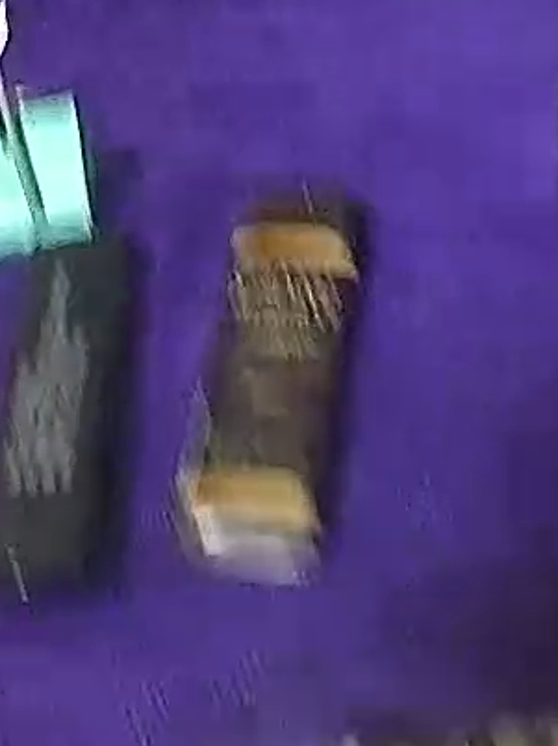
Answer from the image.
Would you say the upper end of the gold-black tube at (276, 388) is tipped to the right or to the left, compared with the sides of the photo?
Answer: Right.
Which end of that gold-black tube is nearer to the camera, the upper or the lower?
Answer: Lower.
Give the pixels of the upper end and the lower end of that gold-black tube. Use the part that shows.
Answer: (311, 197) and (245, 580)
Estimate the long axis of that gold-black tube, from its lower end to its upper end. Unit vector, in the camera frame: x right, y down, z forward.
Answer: [0.13, -0.78, 0.61]
